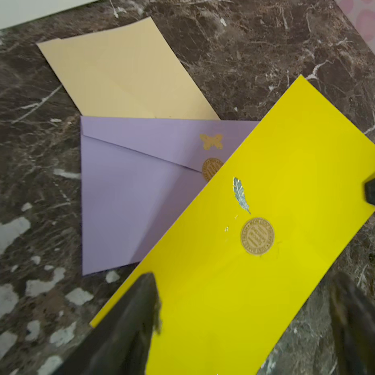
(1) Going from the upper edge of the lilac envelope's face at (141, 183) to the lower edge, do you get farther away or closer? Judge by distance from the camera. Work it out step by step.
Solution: Normal (right, down, forward): x=0.31, y=-0.24, z=-0.92
Result: closer
